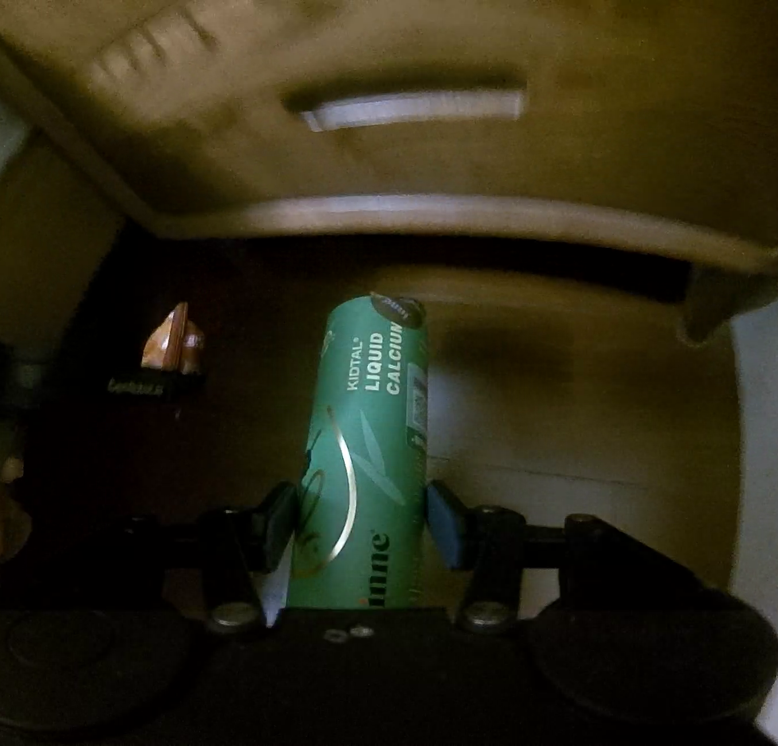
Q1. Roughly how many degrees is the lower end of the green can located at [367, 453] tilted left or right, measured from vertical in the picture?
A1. Left by 3°.

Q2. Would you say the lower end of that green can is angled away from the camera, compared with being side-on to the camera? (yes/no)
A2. No.

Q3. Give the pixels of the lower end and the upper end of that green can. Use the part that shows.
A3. [359, 612] and [375, 294]

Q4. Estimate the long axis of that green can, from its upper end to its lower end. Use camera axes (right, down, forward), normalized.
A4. [-0.02, 0.86, -0.51]

